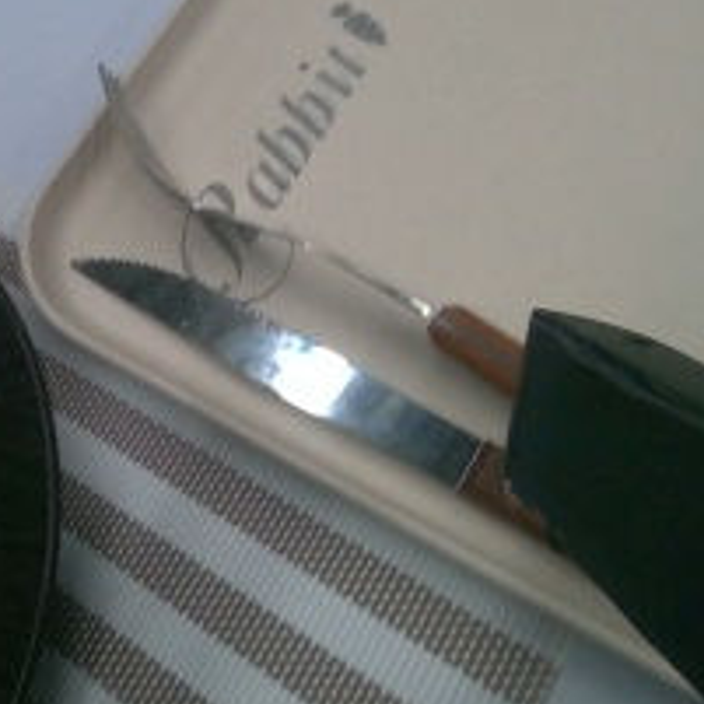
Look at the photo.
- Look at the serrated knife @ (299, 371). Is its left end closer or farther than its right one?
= farther
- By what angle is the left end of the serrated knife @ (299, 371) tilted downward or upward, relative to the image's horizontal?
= 29 degrees up
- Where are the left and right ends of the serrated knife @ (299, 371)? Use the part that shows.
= (84, 251) and (558, 514)
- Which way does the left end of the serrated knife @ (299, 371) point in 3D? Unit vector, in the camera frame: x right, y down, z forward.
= (-0.87, -0.48, 0.11)
